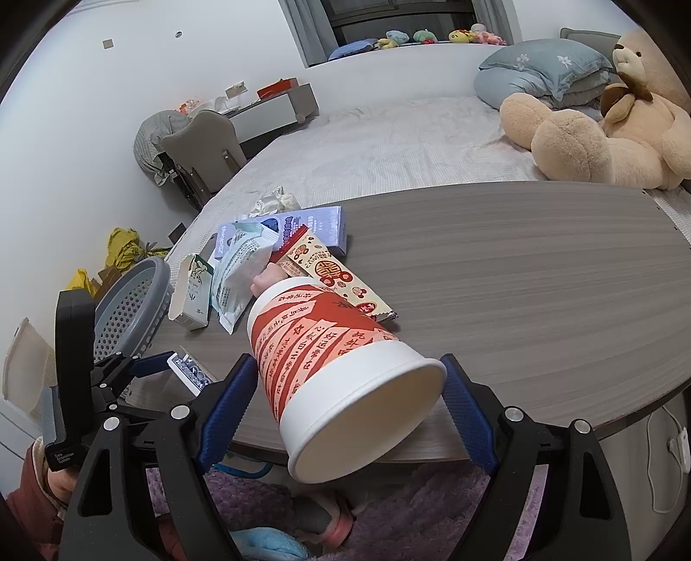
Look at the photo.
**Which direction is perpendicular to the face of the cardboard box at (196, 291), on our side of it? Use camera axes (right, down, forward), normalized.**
[0.93, -0.31, -0.21]

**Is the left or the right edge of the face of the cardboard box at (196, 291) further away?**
the right edge

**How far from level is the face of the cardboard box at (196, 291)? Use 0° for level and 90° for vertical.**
85°

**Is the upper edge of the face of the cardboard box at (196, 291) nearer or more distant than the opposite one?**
more distant

